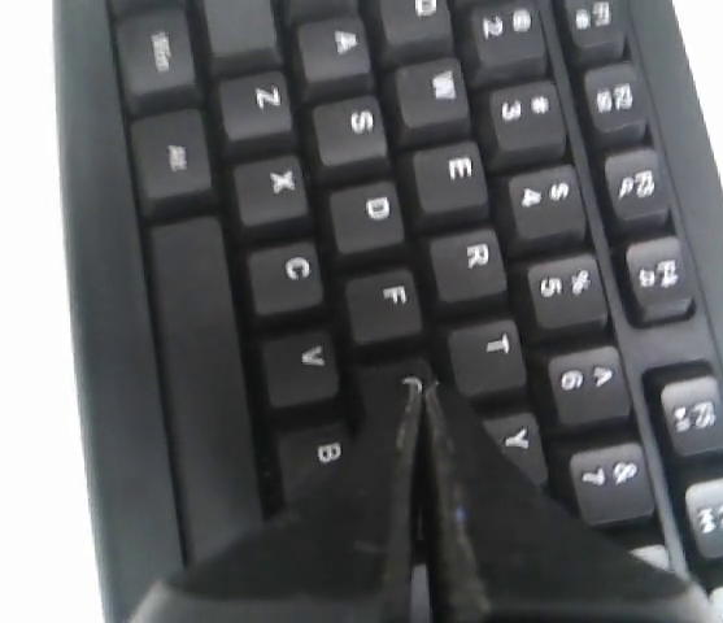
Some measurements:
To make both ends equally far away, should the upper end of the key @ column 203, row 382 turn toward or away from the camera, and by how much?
turn it toward the camera by 3°

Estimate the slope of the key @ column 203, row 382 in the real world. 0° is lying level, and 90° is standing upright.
1°

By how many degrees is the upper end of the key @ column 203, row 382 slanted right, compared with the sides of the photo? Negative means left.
-8

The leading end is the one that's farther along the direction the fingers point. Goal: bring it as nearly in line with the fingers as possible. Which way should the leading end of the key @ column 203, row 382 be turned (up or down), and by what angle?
turn it down by 61°

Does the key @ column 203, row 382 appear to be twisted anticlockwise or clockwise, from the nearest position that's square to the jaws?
anticlockwise

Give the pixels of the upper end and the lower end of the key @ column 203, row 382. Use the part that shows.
column 180, row 220 and column 227, row 553

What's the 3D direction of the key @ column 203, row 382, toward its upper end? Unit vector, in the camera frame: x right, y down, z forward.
[-0.18, -0.98, 0.12]

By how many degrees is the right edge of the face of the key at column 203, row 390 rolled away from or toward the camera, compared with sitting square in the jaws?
toward by 6°

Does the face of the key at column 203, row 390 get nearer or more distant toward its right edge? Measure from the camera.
nearer

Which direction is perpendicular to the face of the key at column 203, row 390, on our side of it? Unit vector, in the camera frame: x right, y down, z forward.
[-0.17, -0.09, -0.98]

